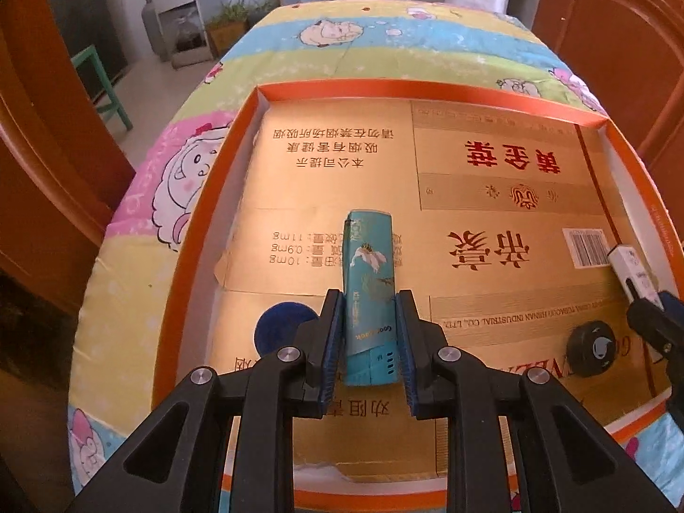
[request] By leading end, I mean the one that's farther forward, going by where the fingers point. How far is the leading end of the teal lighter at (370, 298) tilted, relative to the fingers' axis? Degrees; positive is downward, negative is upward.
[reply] -45
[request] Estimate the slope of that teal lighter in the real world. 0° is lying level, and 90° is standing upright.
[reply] 4°
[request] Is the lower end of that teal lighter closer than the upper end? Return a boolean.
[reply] True
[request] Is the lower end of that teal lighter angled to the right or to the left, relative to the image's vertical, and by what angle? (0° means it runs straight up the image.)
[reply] Right by 2°
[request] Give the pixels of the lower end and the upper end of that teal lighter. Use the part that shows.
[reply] (373, 386) and (367, 209)
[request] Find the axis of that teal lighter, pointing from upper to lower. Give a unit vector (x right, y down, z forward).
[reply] x=-0.01, y=0.92, z=-0.39
